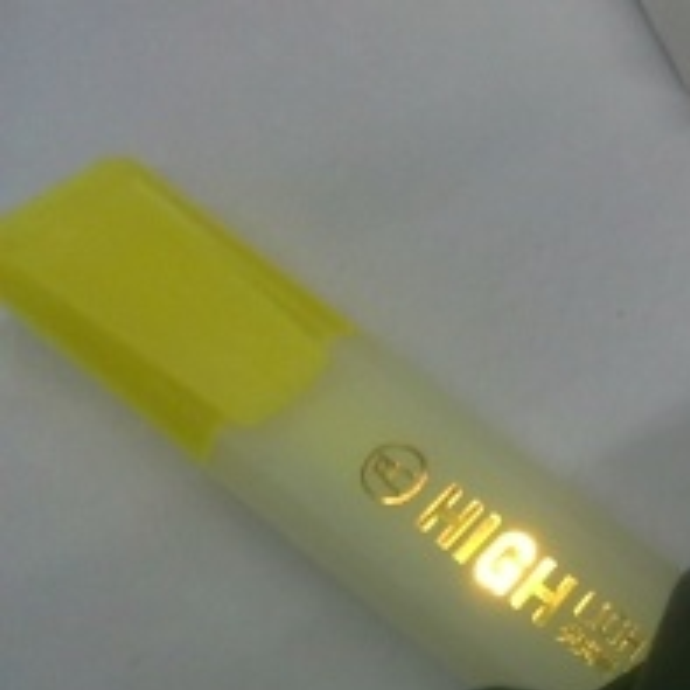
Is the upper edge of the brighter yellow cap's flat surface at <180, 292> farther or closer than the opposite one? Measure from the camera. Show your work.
Normal (right, down, forward): x=-0.23, y=-0.47, z=-0.85
Result: farther
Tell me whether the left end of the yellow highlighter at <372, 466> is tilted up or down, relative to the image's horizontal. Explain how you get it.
Ends: left <33, 196>; right <631, 672>
Result: up
